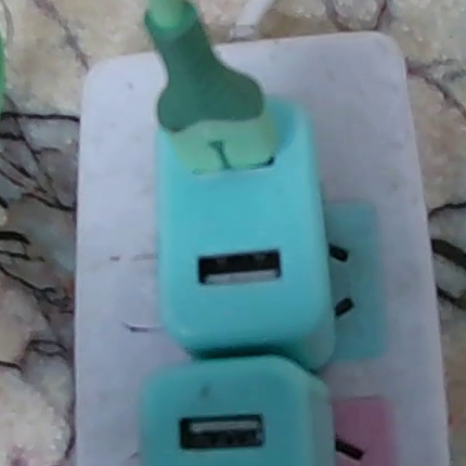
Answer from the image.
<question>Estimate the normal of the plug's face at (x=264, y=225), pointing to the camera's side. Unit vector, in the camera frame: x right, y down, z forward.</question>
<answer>(-0.14, -0.26, -0.96)</answer>
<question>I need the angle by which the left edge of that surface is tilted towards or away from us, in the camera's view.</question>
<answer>6° away from us.</answer>
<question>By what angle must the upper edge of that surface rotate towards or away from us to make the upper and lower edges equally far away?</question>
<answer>Turn it 15° towards us.</answer>
